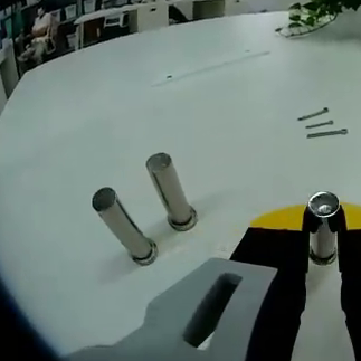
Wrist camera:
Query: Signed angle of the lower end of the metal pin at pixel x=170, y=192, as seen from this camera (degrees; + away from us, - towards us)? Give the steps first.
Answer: Ends: lower x=188, y=229; upper x=156, y=153
Axis, upper to lower (right, down, forward): [0.23, 0.69, 0.68]
Result: 46
